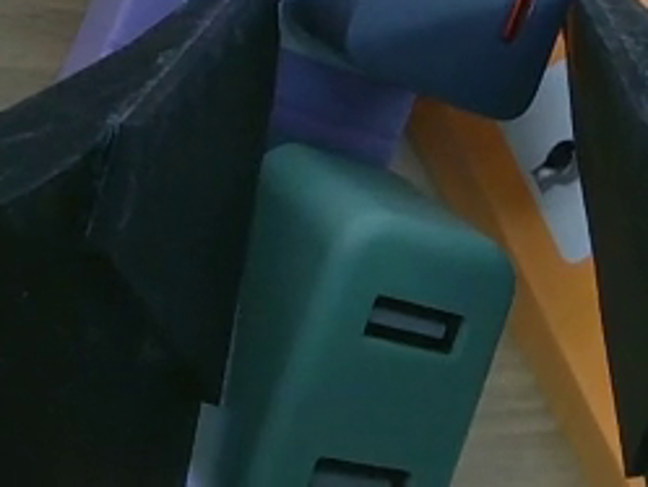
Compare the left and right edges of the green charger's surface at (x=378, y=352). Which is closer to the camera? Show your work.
Normal (right, down, forward): (0.27, 0.35, -0.90)
Result: left
